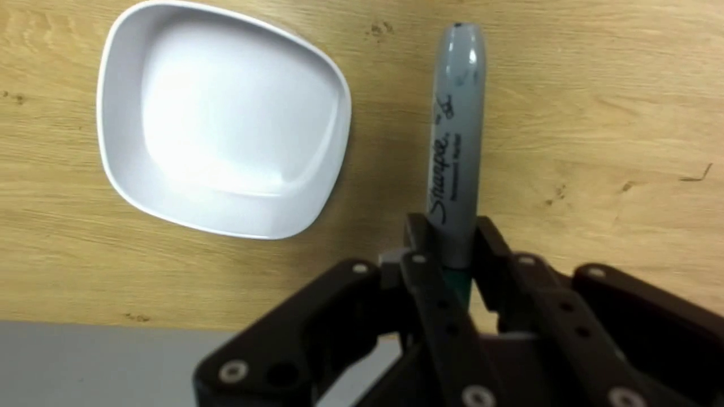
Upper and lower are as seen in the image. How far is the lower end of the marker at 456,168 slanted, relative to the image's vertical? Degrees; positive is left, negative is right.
3
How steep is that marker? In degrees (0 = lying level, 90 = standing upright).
18°.
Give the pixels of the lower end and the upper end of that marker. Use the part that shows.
449,305 and 463,22
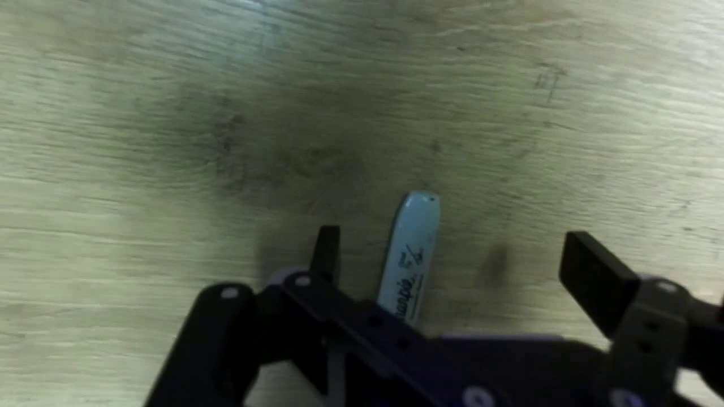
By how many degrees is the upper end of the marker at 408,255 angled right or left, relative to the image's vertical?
Right by 9°.
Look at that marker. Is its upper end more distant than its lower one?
No.
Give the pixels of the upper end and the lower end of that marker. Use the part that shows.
419,190 and 397,321
